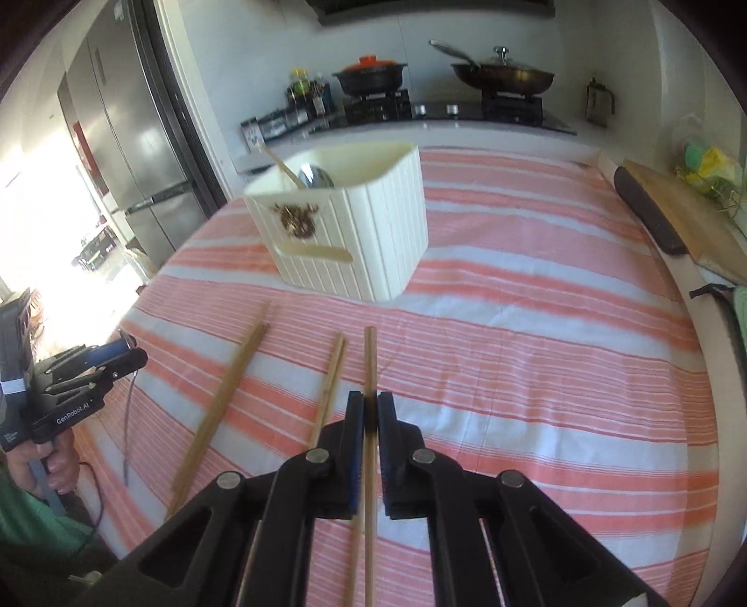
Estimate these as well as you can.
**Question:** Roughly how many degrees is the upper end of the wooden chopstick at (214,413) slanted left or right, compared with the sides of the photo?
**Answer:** 26 deg right.

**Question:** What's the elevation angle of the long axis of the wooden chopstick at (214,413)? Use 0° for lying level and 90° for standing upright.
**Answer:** 0 deg.

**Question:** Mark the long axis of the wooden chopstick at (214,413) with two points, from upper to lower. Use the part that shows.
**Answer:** (271,308) and (170,520)

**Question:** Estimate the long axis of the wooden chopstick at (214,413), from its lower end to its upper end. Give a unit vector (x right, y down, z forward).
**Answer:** (0.27, -0.73, 0.62)

